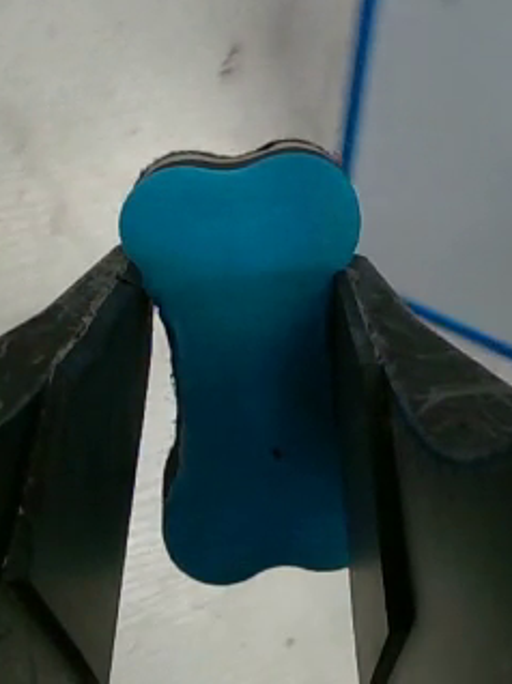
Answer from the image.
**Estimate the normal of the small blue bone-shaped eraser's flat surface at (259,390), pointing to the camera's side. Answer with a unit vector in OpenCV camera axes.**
x=-0.01, y=0.35, z=-0.94

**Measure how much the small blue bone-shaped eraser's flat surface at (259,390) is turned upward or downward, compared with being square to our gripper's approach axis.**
upward by 41°

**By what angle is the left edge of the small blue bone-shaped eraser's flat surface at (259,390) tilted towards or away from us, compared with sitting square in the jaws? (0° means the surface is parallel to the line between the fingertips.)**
towards us by 1°

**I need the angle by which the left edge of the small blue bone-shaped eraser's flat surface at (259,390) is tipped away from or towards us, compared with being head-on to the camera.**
0°

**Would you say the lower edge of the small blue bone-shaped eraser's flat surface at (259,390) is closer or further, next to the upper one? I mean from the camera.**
further

